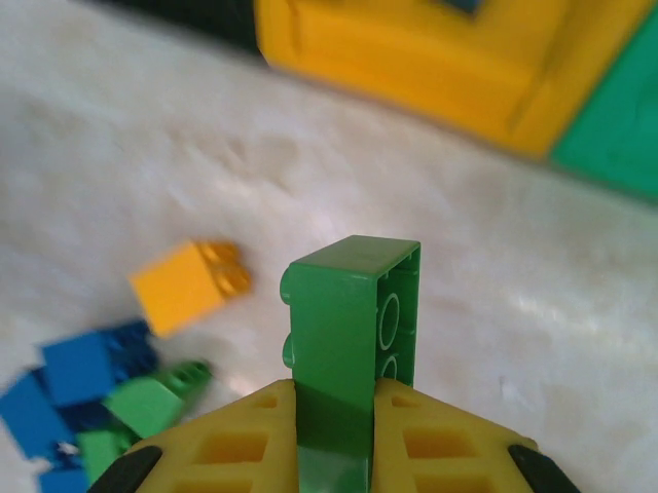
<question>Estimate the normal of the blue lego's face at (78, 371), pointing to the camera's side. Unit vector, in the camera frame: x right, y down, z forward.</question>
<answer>x=-0.22, y=0.04, z=-0.97</answer>
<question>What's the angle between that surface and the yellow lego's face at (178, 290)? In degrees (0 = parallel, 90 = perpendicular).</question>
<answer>1 deg</answer>
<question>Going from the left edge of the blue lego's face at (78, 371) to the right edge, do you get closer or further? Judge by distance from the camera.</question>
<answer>closer</answer>
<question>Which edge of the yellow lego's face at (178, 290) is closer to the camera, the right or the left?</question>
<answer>the right edge</answer>
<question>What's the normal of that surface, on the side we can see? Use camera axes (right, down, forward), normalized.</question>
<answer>x=-0.23, y=0.02, z=-0.97</answer>
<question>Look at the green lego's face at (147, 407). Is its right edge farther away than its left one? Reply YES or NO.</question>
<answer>NO</answer>
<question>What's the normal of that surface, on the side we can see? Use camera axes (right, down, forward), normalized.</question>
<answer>x=-0.22, y=0.00, z=-0.98</answer>
